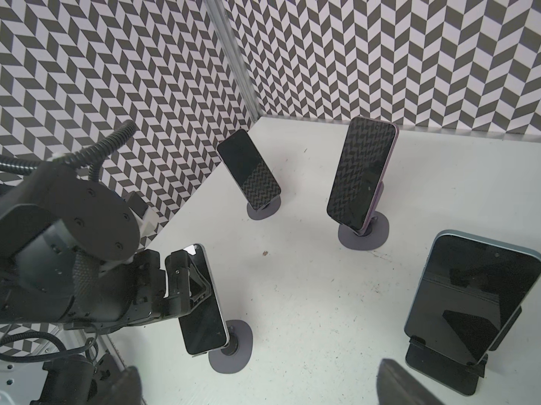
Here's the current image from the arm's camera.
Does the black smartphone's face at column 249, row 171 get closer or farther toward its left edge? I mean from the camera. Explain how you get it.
Normal (right, down, forward): (0.33, 0.05, -0.94)
Result: closer
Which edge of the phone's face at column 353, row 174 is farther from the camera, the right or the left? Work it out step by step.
Normal (right, down, forward): (-0.75, 0.20, -0.64)
Result: left
